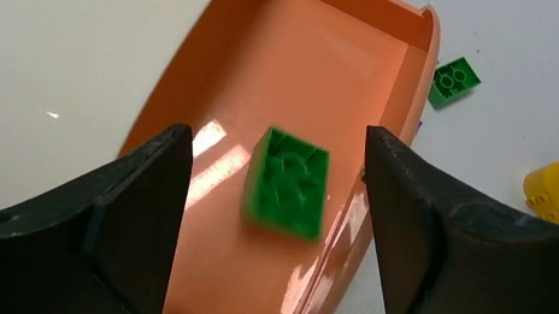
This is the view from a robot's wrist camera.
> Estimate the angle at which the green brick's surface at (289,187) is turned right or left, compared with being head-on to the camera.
8 deg right
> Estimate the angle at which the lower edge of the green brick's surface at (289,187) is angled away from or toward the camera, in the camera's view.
8 deg toward
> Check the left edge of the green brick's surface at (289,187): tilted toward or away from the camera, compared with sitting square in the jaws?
toward
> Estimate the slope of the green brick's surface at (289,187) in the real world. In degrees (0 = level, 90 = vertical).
4 deg
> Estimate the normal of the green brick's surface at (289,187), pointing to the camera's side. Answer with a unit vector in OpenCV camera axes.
[0.12, -0.20, -0.97]
